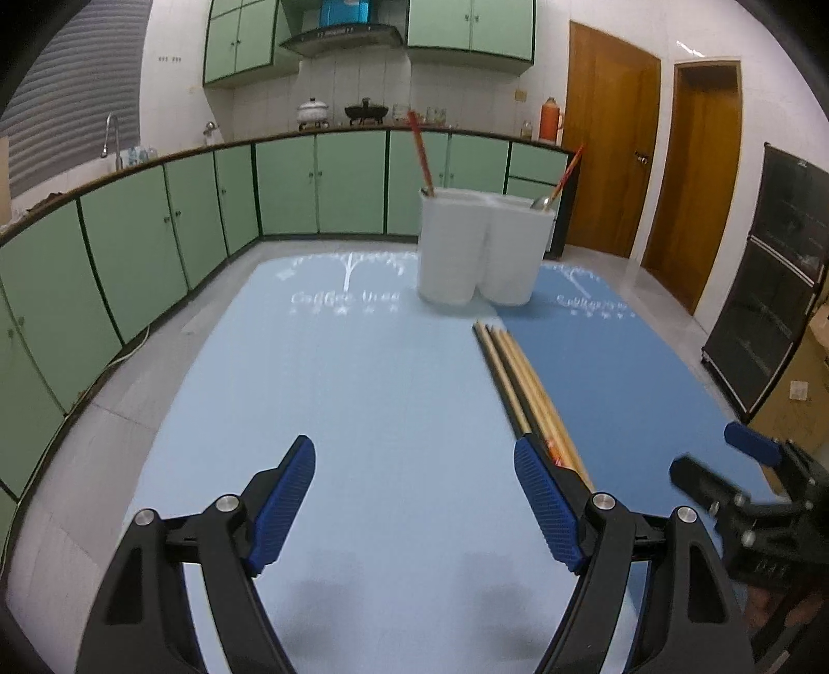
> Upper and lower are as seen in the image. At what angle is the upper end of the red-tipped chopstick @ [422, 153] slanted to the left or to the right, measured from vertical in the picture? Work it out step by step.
Ends: upper [410, 110]; lower [432, 197]
Result: To the left by 14°
